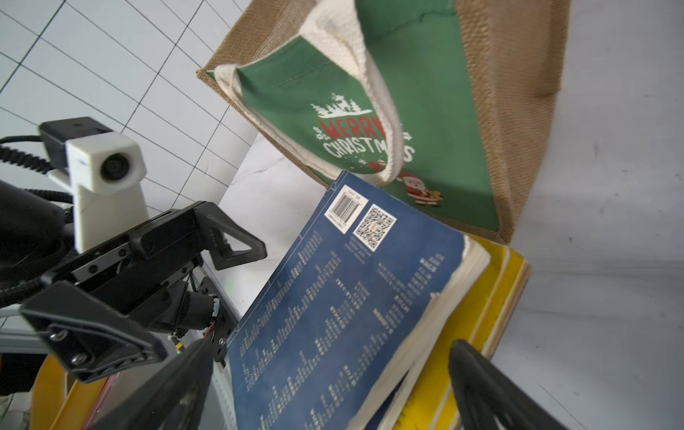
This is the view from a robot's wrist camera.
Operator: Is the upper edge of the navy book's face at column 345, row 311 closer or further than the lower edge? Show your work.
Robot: Normal (right, down, forward): [-0.62, -0.42, -0.66]
Result: further
